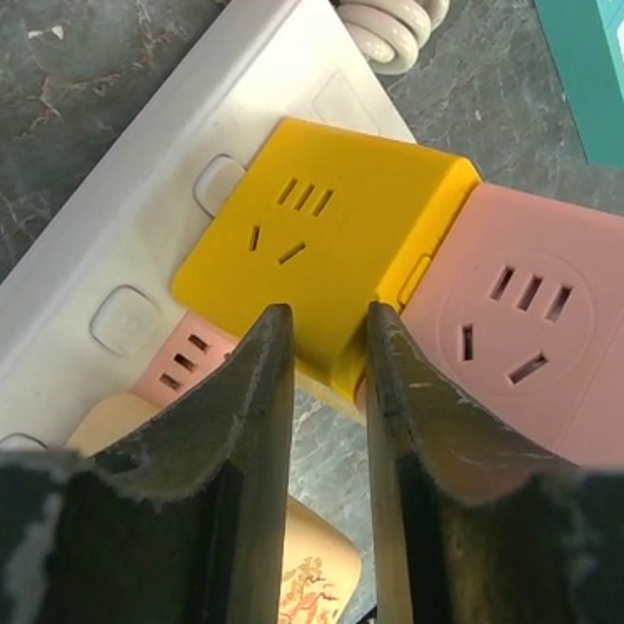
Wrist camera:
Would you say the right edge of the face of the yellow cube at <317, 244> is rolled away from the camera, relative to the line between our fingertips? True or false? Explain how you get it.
Normal (right, down, forward): (-0.53, -0.37, -0.76)
Line between the fingertips: (1.00, -0.01, -0.03)
Result: False.
